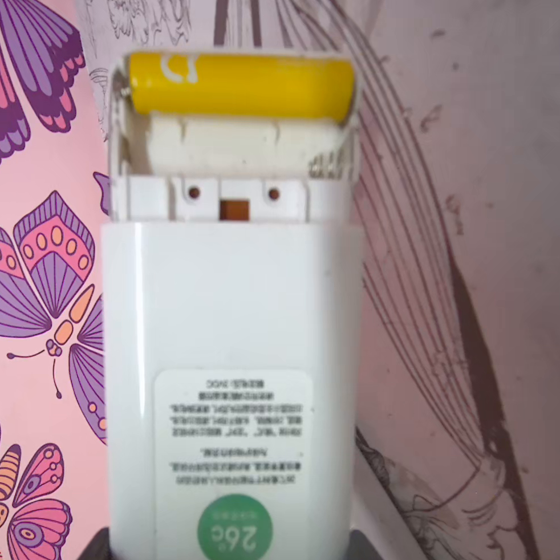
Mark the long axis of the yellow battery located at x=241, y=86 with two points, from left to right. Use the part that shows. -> x=128, y=79 and x=354, y=94
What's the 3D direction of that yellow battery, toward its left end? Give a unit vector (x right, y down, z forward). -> (-0.99, -0.05, -0.16)
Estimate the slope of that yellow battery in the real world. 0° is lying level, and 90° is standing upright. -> 61 deg
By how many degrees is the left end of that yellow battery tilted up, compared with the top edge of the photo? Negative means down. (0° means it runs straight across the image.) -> 4
